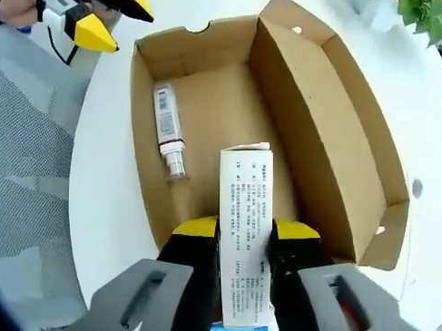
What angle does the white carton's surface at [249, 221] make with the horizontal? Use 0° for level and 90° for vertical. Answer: 7°
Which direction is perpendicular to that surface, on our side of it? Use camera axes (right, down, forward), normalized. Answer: (-0.08, -0.06, -1.00)
